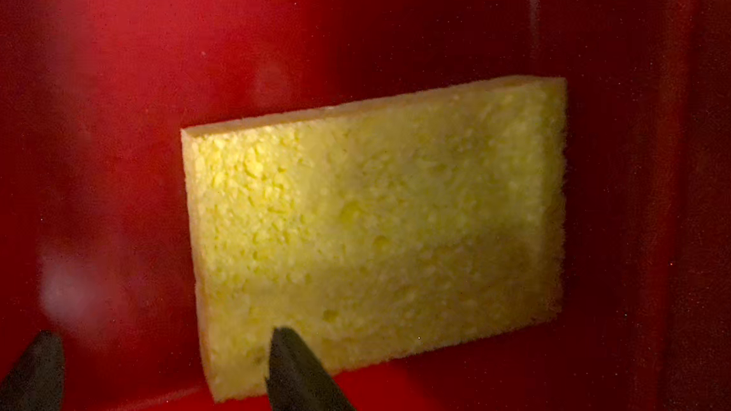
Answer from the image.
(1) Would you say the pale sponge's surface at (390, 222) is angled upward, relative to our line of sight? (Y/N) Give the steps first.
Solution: Normal (right, down, forward): x=0.54, y=0.30, z=-0.79
Result: N
